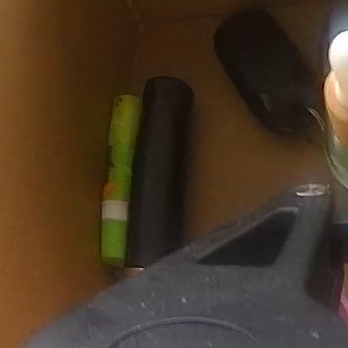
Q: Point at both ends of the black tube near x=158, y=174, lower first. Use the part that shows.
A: x=153, y=272 and x=171, y=77
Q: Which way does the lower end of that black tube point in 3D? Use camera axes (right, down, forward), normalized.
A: [-0.12, 0.93, -0.35]
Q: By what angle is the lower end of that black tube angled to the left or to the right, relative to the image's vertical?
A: 5° left.
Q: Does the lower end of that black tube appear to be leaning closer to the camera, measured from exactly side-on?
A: Yes.
